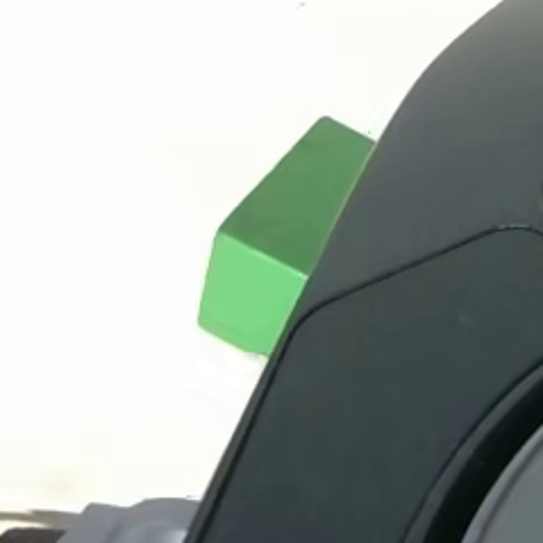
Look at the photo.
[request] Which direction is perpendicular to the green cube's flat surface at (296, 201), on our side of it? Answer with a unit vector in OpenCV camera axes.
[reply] [0.04, -0.56, -0.82]
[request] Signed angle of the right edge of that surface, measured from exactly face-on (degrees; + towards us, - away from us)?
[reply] -5
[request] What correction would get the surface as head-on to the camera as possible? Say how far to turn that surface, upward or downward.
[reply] Turn it 38 deg downward.
